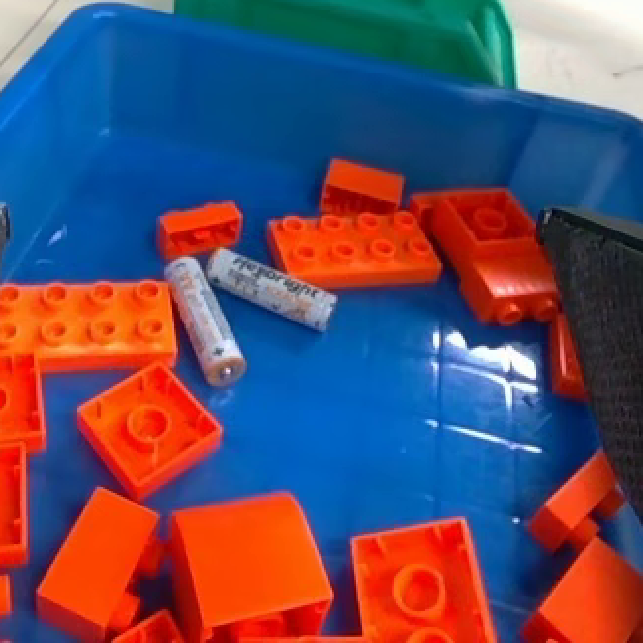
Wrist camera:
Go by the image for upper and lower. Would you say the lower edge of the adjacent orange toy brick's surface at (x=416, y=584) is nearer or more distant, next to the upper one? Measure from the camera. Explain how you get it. Normal (right, down, forward): [-0.16, -0.67, -0.72]
Result: Nearer.
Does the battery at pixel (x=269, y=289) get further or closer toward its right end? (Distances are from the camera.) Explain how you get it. Ends: right (x=331, y=316); left (x=208, y=261)
Axis, left to right (right, down, forward): [0.91, 0.40, -0.09]
Result: Closer.
